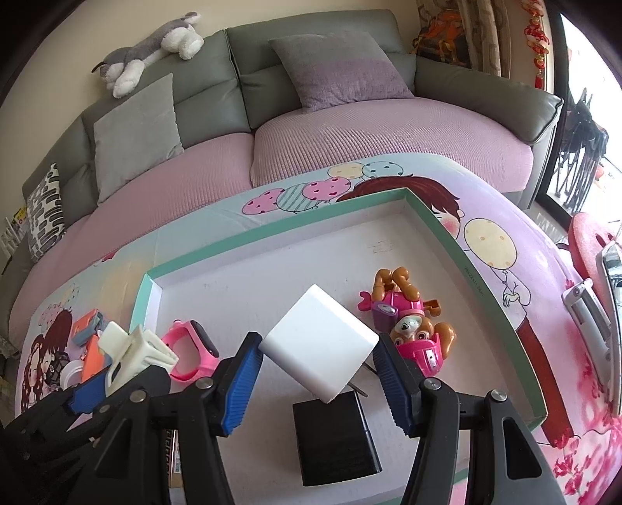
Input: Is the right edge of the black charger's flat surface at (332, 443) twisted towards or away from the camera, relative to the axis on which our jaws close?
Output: towards
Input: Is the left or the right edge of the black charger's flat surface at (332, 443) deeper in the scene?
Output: left
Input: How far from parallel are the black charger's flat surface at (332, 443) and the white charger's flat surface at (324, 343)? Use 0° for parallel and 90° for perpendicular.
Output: 26 degrees
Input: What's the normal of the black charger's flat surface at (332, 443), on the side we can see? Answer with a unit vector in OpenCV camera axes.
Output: (-0.22, -0.70, -0.68)
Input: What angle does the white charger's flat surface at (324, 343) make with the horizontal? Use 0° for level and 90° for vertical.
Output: 23 degrees
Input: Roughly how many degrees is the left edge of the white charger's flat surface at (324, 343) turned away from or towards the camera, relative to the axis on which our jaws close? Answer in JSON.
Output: {"direction": "towards", "degrees": 6}
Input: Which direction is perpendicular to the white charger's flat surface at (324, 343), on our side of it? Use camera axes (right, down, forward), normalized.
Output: (0.08, -0.44, -0.89)
